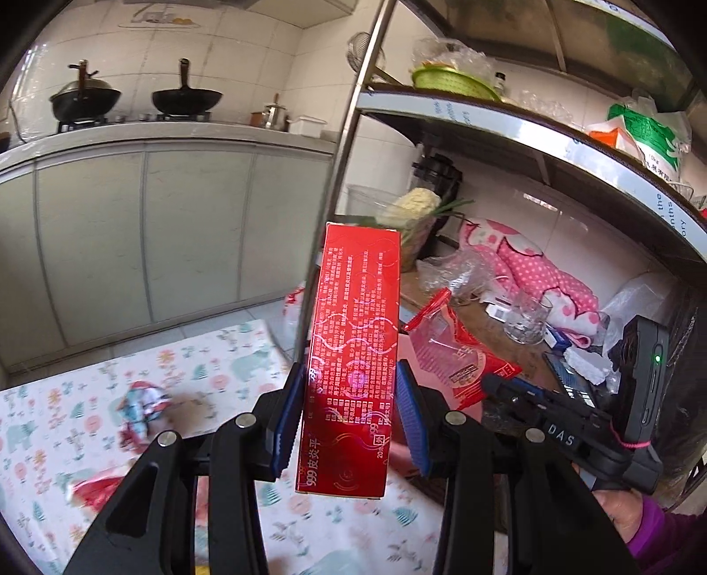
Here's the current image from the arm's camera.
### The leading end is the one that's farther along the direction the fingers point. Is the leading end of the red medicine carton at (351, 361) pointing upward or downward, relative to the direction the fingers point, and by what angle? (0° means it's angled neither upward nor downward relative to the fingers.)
56 degrees upward

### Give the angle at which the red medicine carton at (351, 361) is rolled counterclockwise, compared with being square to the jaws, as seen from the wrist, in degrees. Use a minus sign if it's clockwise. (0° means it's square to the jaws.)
-4

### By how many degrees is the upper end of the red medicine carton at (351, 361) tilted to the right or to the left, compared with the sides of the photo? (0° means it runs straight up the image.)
4 degrees to the right

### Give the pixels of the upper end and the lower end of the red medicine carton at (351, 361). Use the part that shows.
(360, 225) and (341, 496)

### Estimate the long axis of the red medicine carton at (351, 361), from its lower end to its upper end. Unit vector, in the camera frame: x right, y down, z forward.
(0.06, -0.93, 0.36)

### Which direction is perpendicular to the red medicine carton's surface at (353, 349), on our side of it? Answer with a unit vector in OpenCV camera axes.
(0.06, -0.36, -0.93)

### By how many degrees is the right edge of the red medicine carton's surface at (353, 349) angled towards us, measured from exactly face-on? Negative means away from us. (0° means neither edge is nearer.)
-4

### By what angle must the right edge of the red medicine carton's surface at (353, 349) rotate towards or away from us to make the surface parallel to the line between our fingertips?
Turn it 2 degrees towards us

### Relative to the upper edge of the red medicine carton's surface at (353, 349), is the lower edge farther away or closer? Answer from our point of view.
Closer

